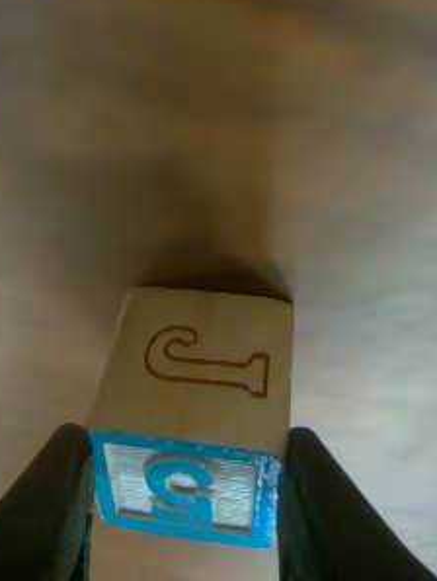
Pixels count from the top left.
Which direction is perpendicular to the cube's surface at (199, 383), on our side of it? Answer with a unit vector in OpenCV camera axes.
[0.06, -0.71, -0.70]
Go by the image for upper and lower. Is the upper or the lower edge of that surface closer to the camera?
The lower edge.
